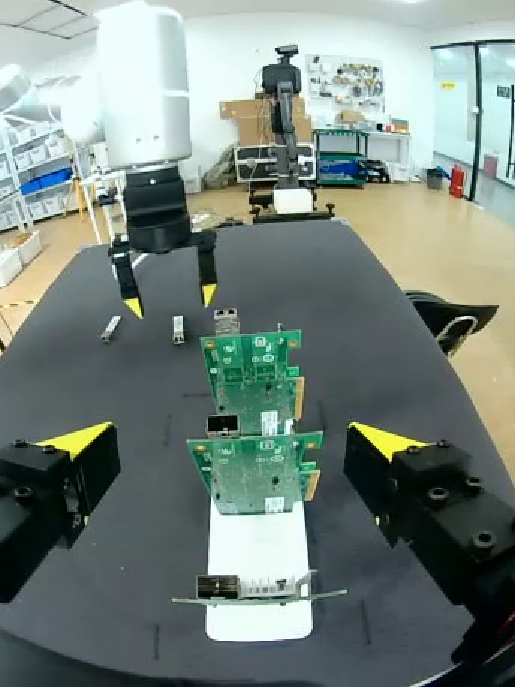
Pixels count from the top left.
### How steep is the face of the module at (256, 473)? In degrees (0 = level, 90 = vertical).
89 degrees.

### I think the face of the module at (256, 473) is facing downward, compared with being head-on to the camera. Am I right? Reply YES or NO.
YES

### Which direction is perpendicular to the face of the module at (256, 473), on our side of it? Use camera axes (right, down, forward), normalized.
x=0.04, y=0.66, z=-0.75

